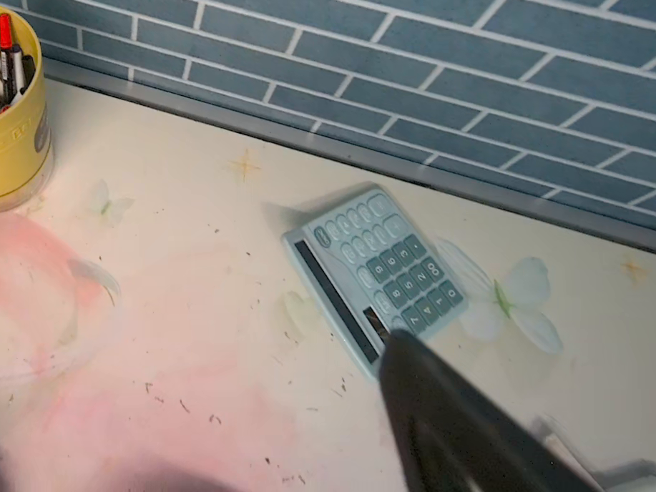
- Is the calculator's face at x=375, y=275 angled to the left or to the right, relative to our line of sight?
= to the right
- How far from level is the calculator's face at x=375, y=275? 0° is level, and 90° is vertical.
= 7°
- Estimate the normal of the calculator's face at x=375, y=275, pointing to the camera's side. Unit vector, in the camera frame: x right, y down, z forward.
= x=0.49, y=-0.37, z=-0.79
